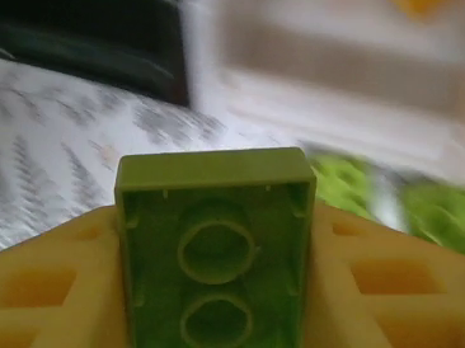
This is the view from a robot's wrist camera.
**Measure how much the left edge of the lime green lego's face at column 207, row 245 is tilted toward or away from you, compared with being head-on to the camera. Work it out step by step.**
Normal (right, down, forward): [0.10, 0.48, -0.87]
Result: Toward by 4 deg

